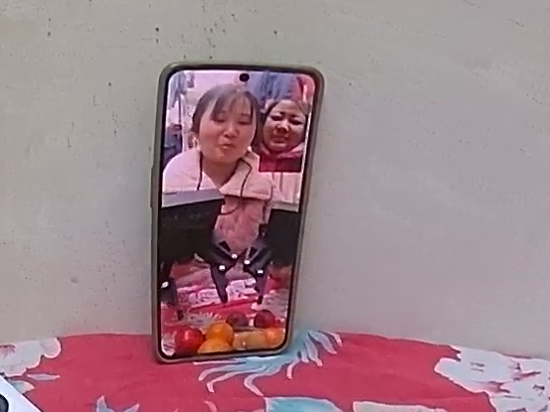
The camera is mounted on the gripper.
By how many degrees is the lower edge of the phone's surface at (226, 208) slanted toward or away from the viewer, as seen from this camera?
12° away from the viewer.
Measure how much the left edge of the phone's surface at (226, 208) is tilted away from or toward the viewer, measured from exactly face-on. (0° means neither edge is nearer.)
11° toward the viewer.
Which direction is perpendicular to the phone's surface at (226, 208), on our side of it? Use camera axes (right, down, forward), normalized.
(0.25, 0.20, -0.95)
